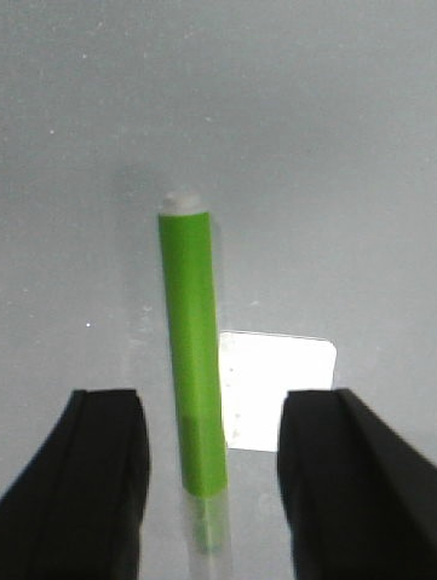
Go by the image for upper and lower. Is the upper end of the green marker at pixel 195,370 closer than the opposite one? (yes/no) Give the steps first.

Ends: upper 180,193; lower 213,567
Axis, lower to upper (right, down, forward): x=-0.07, y=-0.94, z=-0.33
Result: yes

